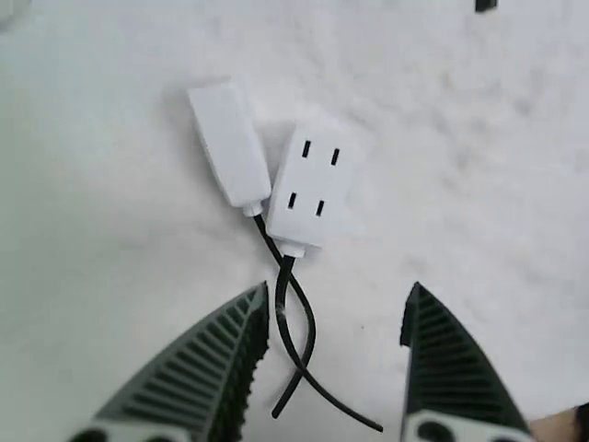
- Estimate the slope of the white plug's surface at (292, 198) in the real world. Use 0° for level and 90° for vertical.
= 9 degrees.
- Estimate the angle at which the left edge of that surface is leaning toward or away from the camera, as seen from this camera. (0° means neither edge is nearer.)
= 3 degrees toward.
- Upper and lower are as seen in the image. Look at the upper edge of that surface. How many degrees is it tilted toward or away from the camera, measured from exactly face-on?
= 7 degrees toward.
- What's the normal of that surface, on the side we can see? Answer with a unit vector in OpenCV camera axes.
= (0.06, 0.18, -0.98)
